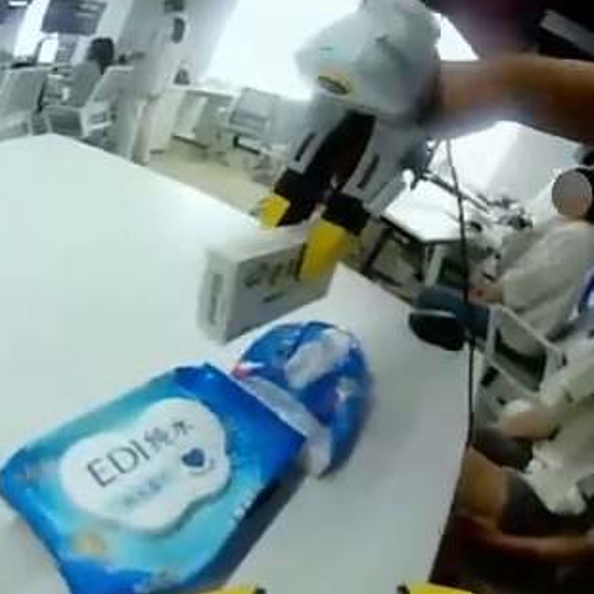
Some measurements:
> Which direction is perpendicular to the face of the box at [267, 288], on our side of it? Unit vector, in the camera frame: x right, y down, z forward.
[0.75, 0.42, -0.52]
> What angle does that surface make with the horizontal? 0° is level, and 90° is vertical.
82°.
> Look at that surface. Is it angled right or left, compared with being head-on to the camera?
Right.
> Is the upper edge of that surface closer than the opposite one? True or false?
True.
